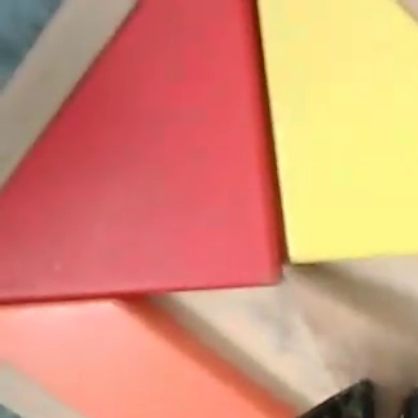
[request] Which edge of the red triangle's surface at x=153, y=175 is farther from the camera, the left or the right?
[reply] left
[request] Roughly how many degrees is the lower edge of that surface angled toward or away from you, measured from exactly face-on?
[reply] away by 2°
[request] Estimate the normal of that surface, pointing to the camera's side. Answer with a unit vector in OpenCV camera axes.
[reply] [-0.30, 0.09, -0.95]
